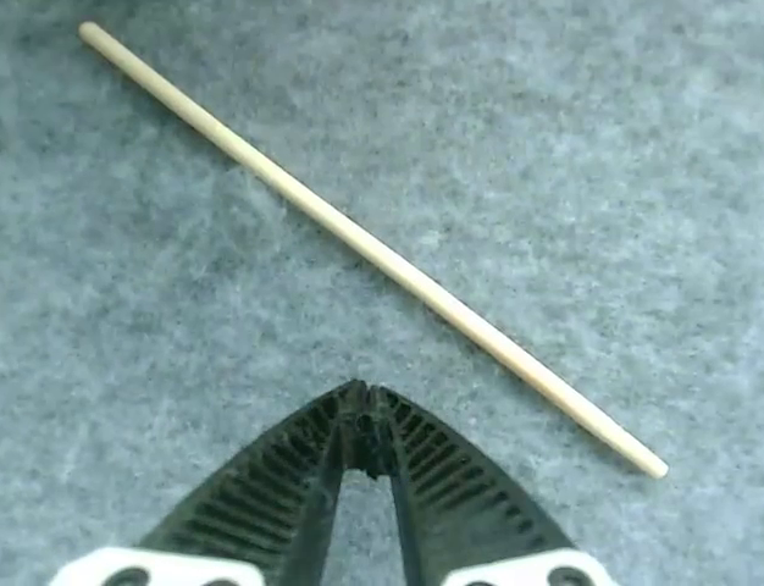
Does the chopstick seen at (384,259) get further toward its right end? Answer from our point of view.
No

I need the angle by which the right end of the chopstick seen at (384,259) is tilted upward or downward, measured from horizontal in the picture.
Downward by 37 deg

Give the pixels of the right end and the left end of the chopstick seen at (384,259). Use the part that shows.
(666,473) and (79,27)

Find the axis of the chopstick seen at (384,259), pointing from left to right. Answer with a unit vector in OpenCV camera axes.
x=0.78, y=0.60, z=-0.16

